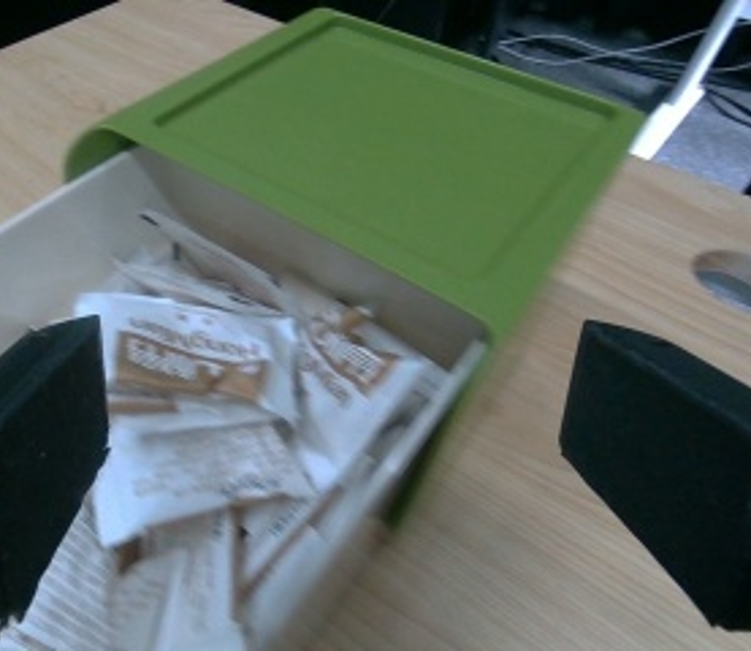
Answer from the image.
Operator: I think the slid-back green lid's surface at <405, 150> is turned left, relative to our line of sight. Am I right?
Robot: no
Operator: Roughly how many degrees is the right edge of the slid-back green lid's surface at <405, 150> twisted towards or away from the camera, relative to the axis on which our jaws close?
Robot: away from the camera by 1°
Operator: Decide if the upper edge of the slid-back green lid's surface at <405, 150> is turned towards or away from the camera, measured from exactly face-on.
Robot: away from the camera
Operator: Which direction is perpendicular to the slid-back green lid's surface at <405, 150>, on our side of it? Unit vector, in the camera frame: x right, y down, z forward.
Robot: [0.15, -0.67, -0.73]
